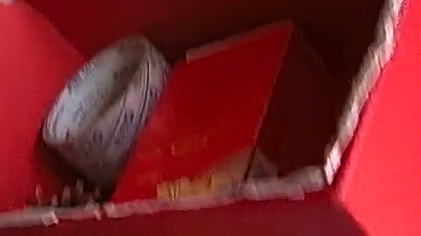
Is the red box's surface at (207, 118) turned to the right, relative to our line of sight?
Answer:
No.
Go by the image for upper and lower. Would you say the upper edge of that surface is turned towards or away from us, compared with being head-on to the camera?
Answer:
Away.
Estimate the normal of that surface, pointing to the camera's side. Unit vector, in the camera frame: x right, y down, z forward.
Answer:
x=-0.57, y=-0.64, z=-0.51
